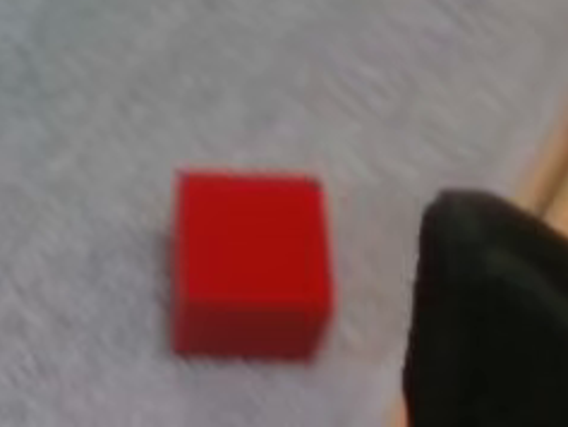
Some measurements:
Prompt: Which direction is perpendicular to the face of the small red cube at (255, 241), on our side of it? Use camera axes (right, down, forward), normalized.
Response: (0.12, -0.43, -0.90)

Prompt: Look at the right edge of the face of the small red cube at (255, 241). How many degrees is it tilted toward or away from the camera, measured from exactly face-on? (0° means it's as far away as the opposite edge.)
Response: away from the camera by 6°

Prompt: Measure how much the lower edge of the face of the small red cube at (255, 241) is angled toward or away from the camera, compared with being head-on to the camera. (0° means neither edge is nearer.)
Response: toward the camera by 25°

